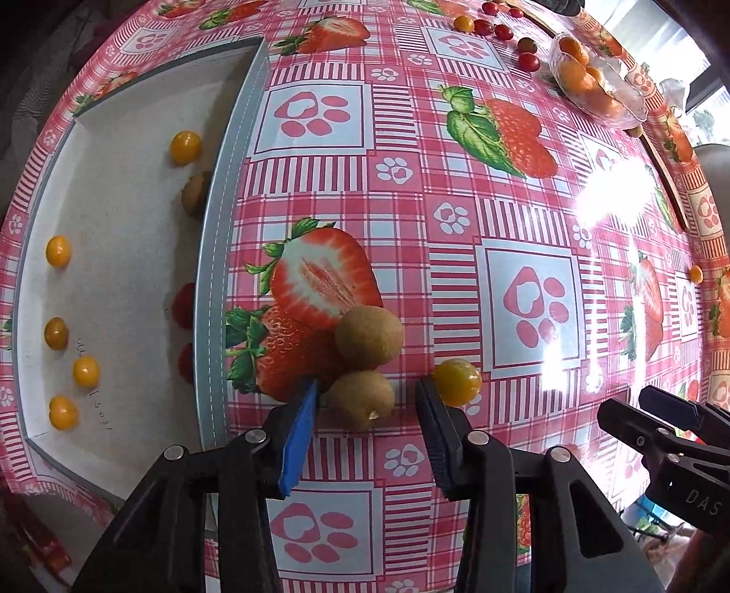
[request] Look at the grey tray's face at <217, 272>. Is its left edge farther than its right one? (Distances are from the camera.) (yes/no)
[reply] no
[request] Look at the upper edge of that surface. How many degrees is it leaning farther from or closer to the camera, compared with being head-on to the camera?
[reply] farther from the camera by 3°
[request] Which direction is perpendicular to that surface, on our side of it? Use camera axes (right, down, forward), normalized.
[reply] x=0.99, y=0.00, z=0.13
